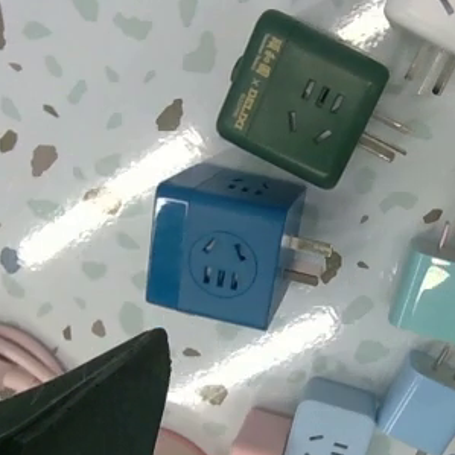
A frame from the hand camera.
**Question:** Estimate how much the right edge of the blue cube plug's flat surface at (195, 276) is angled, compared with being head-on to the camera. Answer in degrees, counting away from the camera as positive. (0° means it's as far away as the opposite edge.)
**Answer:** -19

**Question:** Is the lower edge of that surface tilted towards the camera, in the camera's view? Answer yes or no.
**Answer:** no

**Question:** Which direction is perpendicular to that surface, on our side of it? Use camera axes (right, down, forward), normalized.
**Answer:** (-0.26, 0.26, -0.93)

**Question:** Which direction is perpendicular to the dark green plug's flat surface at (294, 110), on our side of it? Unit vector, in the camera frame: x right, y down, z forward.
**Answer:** (-0.26, 0.27, -0.93)

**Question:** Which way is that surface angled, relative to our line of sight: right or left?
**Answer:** left

